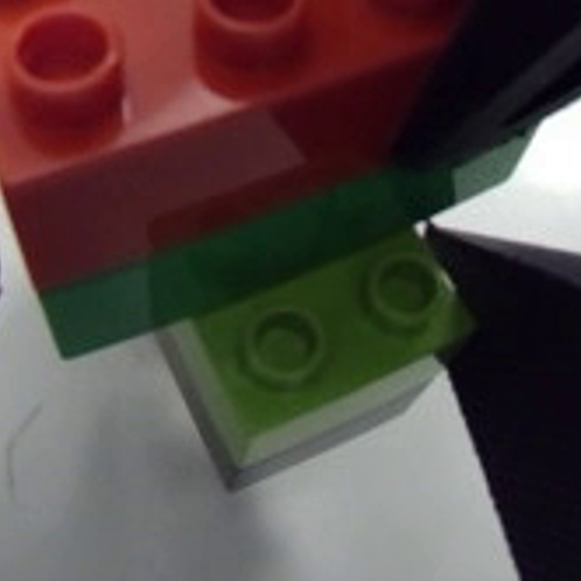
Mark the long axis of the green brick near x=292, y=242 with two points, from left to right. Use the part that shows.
x=50, y=328 and x=528, y=142

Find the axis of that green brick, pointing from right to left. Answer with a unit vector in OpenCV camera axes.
[-0.89, 0.36, -0.29]

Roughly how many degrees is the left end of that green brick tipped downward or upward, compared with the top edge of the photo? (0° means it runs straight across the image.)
down by 21°

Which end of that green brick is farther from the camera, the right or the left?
right

